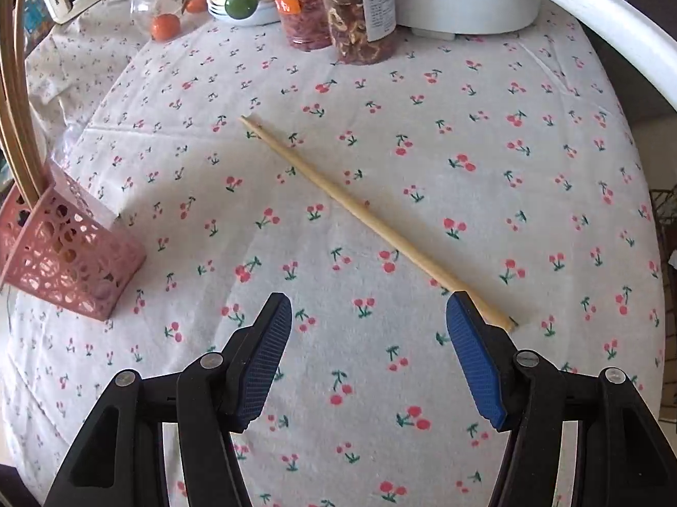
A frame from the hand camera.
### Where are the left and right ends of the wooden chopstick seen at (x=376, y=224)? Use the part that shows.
(x=239, y=117) and (x=513, y=330)

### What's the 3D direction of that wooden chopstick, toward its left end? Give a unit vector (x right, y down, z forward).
[-0.71, -0.62, 0.34]

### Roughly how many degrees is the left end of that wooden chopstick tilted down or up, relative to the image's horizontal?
up by 38 degrees

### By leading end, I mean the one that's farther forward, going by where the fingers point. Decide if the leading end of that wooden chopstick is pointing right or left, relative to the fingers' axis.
left

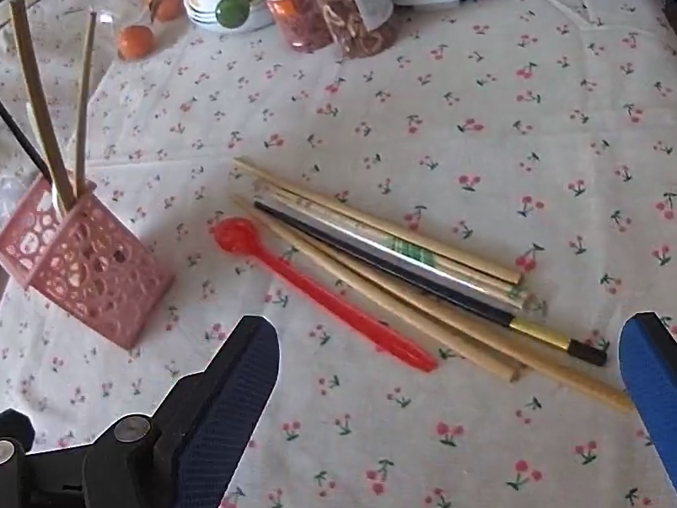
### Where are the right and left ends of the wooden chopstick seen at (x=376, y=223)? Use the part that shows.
(x=520, y=280) and (x=233, y=162)

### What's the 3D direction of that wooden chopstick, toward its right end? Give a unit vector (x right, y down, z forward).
[0.75, 0.35, -0.56]

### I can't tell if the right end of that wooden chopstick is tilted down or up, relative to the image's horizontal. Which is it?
down

